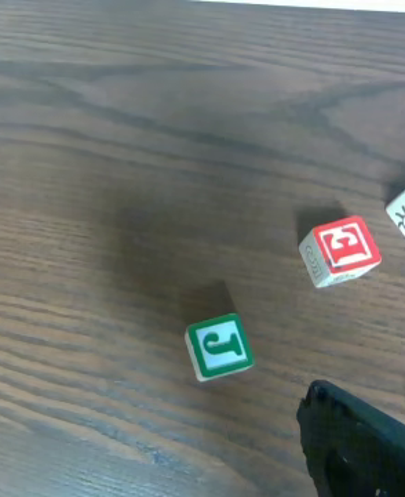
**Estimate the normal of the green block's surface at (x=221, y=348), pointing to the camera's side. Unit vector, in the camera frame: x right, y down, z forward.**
(0.09, -0.33, -0.94)

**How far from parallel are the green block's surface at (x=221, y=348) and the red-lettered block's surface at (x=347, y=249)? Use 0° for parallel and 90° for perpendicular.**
2°.

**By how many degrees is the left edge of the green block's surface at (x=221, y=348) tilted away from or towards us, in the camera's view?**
8° towards.

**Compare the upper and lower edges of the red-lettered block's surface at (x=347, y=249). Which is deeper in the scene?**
Upper.

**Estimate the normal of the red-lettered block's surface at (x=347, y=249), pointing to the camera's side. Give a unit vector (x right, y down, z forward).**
(0.06, -0.33, -0.94)

